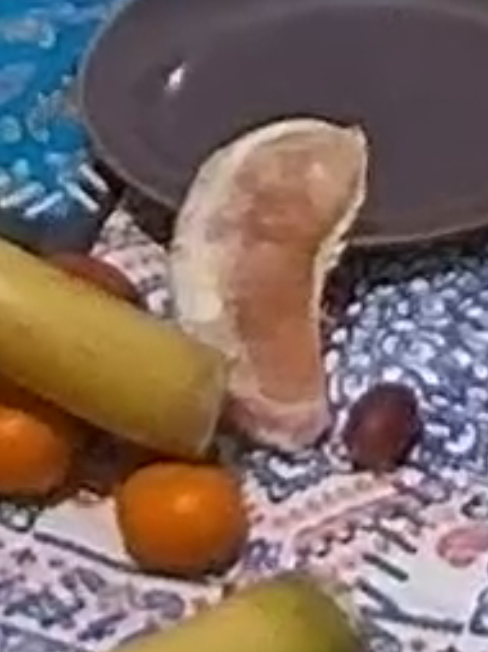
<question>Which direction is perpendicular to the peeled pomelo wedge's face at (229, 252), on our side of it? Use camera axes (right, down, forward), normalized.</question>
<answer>x=0.08, y=-0.18, z=-0.98</answer>
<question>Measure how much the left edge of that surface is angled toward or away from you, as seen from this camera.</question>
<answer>4 degrees toward me</answer>
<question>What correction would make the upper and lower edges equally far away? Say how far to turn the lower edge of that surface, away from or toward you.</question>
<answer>turn it 13 degrees away from me</answer>
